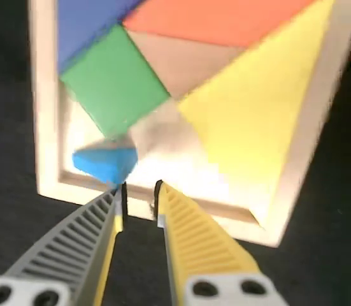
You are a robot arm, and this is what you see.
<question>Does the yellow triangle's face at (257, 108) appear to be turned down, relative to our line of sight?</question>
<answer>yep</answer>
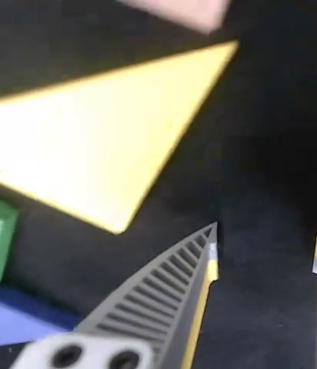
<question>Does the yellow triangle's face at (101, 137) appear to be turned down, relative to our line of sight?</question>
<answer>yep</answer>
